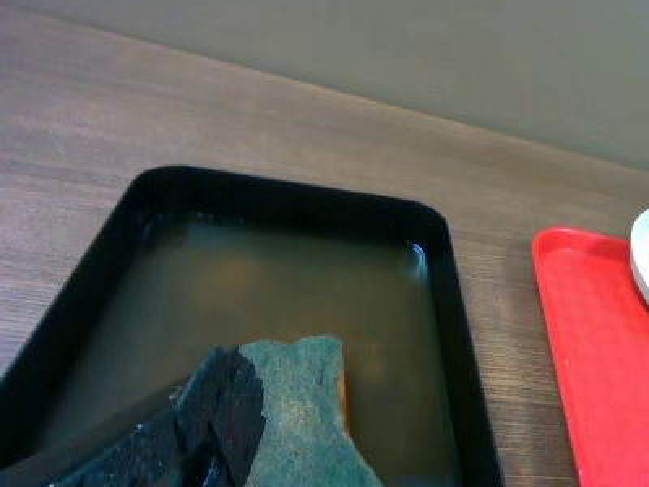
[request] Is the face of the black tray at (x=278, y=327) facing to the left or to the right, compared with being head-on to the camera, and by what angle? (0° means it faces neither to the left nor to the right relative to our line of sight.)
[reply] 6° to the right.
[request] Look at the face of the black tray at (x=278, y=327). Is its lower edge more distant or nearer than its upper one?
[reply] Nearer.
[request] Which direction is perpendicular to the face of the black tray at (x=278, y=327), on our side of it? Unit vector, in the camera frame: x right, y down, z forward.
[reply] [0.14, -0.76, -0.64]
